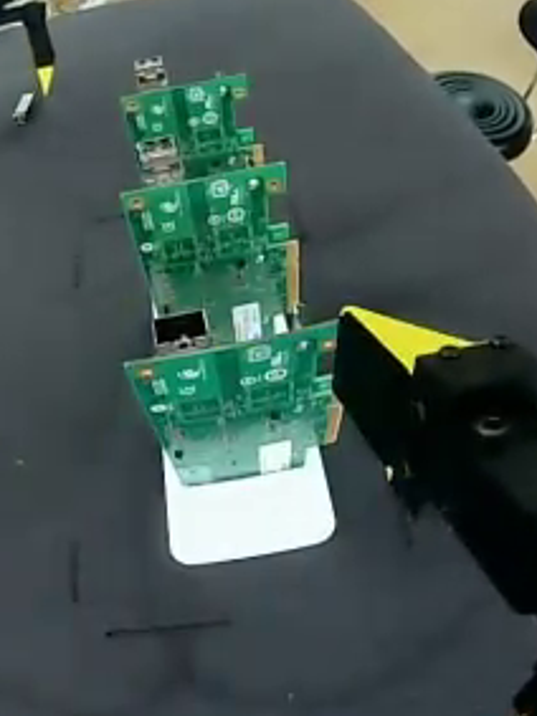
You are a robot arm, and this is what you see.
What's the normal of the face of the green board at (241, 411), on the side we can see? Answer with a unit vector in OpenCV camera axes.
(0.20, 0.83, -0.52)
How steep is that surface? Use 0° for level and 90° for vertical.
90 degrees
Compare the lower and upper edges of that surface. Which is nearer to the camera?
The upper edge
